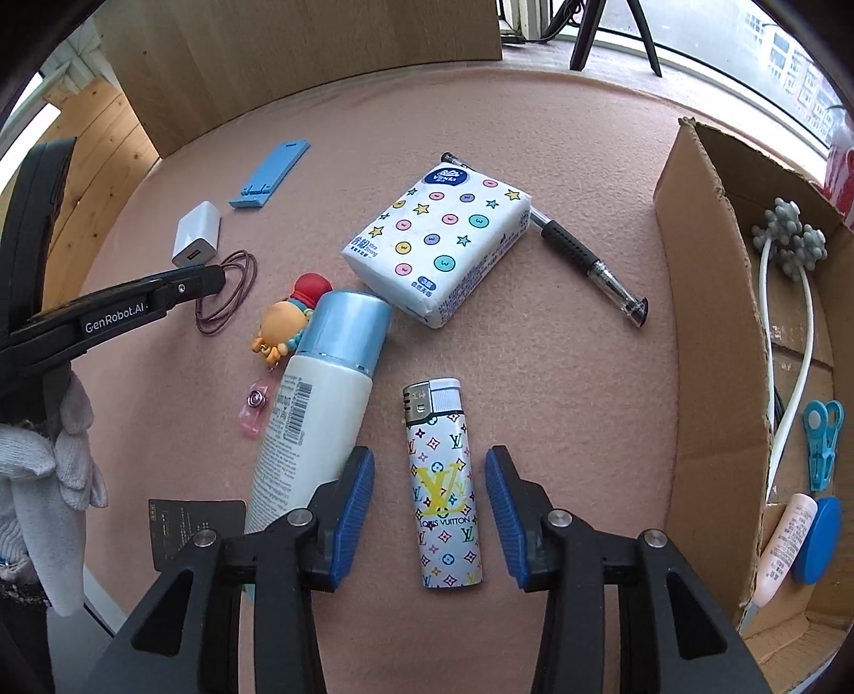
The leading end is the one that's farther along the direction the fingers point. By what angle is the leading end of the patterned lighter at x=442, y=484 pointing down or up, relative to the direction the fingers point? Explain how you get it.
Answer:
Ends: upper x=433, y=379; lower x=450, y=587
Axis, lower to upper (right, down, forward): [-0.08, -0.92, 0.38]
Fingers: [0.00, -0.19, 0.98]
Result: 57° up
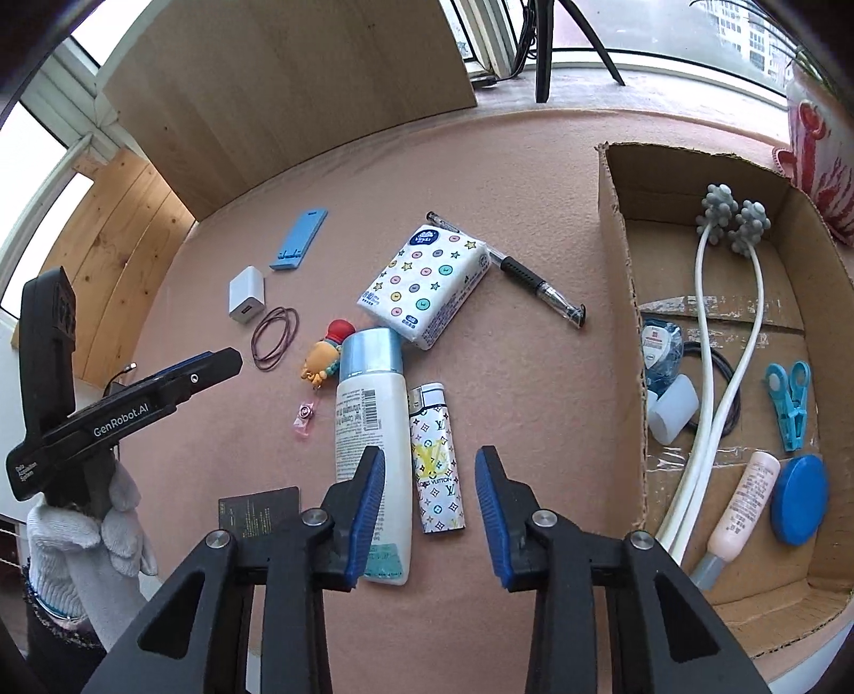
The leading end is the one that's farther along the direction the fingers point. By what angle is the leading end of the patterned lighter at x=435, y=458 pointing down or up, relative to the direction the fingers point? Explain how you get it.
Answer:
Ends: upper x=424, y=383; lower x=446, y=532
Axis, lower to upper (right, down, forward): [-0.14, -0.86, 0.49]
Fingers: [0.00, -0.19, 0.98]
Result: 50° up
